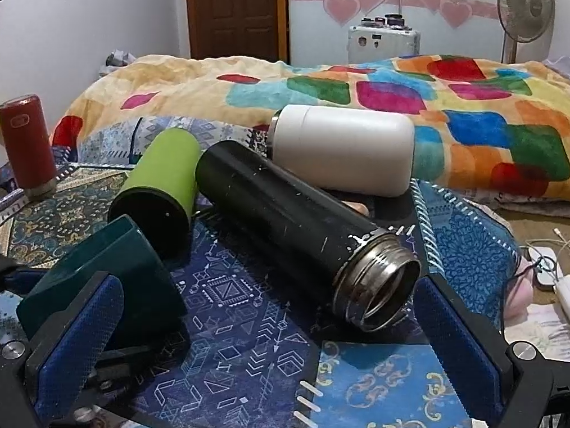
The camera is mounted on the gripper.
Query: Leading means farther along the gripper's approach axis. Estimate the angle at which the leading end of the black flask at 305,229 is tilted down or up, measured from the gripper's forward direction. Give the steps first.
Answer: Ends: left 205,151; right 406,305
Axis, right to left (right, down, forward): (-0.59, -0.45, 0.67)
Fingers: (-0.05, -0.35, 0.94)
Result: 13 deg up
